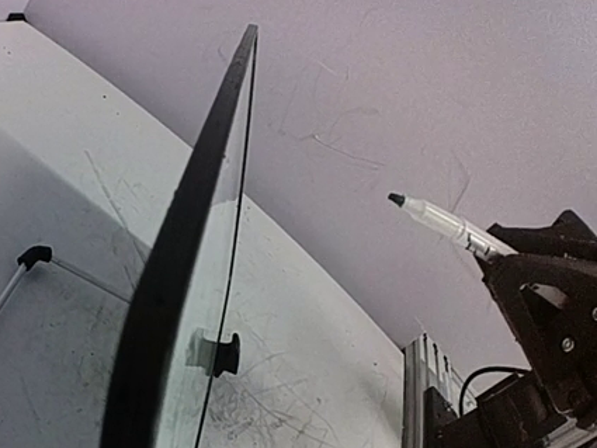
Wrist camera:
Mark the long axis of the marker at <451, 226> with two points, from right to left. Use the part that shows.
<512, 261> and <389, 195>
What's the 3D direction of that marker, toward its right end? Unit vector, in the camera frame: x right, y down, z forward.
(0.88, 0.33, 0.34)
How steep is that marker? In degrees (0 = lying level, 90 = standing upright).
15°.
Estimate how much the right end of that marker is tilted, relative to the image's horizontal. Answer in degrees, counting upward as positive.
-28
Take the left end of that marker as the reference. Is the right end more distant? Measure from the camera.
Yep.
